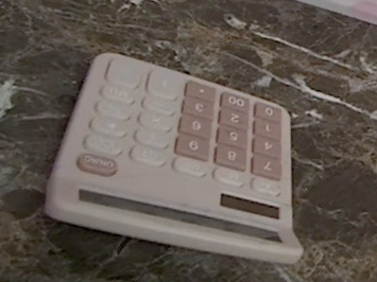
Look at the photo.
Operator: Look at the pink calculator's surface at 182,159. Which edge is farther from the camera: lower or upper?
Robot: upper
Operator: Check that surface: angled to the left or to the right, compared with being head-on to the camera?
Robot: right
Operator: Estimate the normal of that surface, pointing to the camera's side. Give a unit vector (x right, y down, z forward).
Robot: [0.39, -0.72, -0.58]
